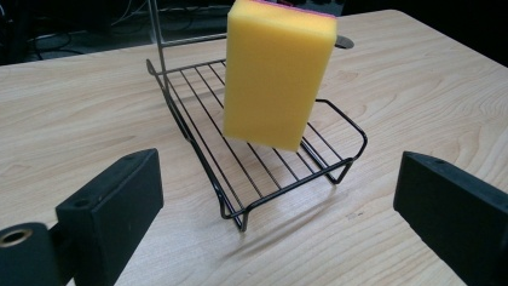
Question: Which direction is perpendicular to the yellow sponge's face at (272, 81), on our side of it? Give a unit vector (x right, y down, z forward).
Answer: (-0.16, 0.69, -0.71)

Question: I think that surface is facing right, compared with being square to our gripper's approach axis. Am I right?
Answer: No

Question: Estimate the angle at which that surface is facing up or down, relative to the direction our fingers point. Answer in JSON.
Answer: {"direction": "down", "degrees": 27}

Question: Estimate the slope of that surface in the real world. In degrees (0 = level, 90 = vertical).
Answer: 87°

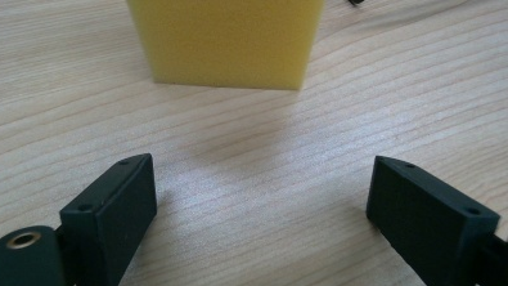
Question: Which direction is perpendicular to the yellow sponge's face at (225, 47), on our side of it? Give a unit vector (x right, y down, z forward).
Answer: (-0.04, 0.85, -0.53)

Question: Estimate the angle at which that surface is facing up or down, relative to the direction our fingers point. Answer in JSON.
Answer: {"direction": "down", "degrees": 42}

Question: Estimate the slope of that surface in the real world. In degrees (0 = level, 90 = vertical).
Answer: 88°

